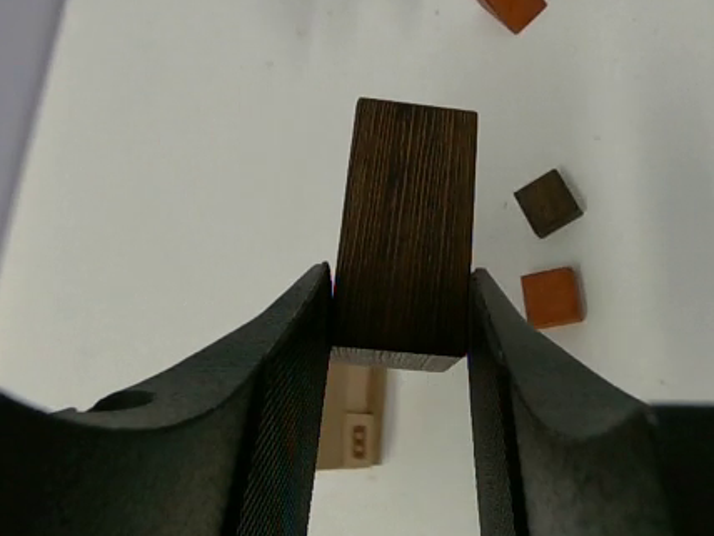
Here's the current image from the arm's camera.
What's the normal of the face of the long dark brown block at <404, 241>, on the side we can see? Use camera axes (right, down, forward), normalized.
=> (-0.03, -0.26, -0.96)
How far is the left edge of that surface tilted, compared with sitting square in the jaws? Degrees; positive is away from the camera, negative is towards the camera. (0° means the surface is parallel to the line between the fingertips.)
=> -4
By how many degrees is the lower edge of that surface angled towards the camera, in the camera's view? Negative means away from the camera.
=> 18
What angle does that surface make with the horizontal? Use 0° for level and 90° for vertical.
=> 29 degrees
